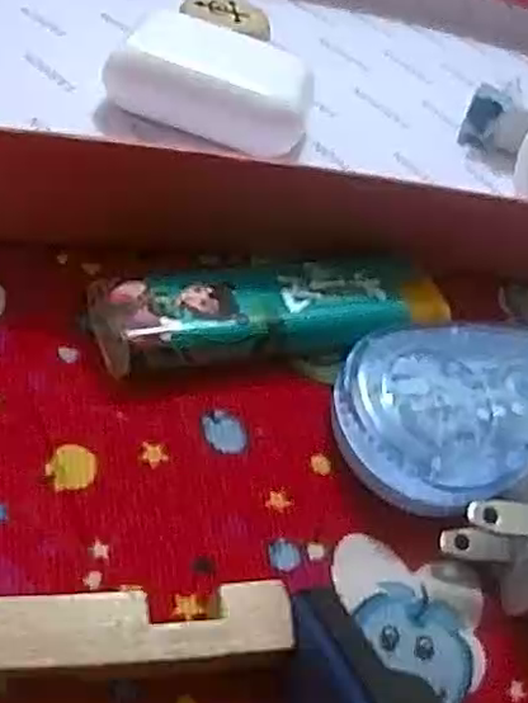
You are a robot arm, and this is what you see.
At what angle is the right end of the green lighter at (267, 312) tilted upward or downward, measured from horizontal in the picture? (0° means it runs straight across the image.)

7° up

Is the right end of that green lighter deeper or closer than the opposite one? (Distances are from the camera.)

deeper

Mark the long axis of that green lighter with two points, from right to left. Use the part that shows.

(445, 292) and (89, 335)

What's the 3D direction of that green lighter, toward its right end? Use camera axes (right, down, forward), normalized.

[0.88, -0.13, 0.46]

